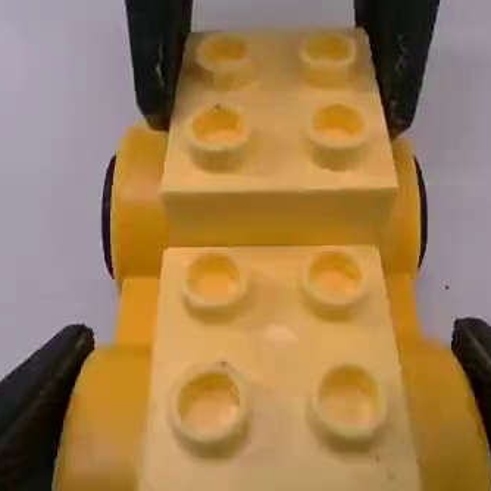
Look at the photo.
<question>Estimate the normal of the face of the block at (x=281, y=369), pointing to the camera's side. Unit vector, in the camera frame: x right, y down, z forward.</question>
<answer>(-0.06, -0.56, -0.82)</answer>
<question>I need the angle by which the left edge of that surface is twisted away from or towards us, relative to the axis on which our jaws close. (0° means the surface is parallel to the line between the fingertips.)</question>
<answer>0 deg</answer>
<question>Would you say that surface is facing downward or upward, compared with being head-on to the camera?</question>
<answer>up</answer>
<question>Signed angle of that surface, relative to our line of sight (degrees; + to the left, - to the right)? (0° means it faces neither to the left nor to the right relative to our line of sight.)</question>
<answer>1</answer>
